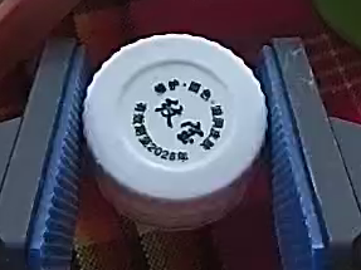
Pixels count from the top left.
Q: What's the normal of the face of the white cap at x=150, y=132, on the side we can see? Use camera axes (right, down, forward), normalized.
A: (-0.03, -0.34, -0.94)
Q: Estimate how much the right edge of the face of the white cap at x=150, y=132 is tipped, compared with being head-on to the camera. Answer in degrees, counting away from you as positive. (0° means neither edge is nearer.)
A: -4
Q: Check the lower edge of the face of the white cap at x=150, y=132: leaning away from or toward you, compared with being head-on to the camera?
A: toward
